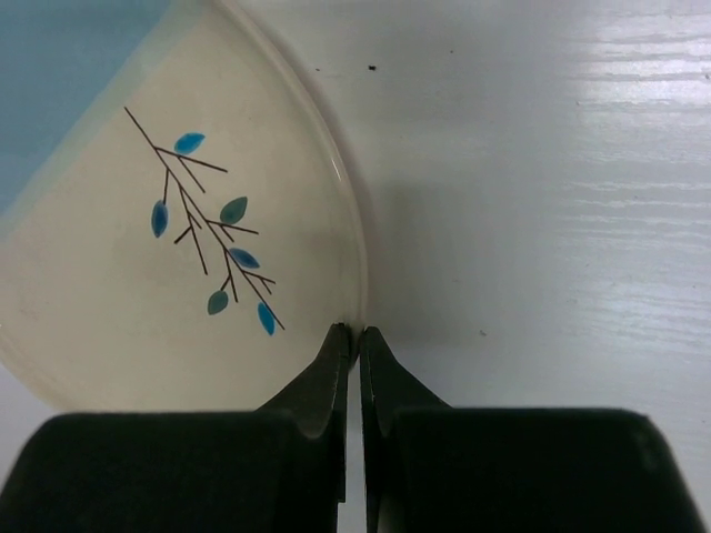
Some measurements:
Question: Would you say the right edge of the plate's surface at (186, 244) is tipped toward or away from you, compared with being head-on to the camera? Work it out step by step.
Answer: Normal (right, down, forward): (-0.31, 0.33, -0.89)
Result: toward me

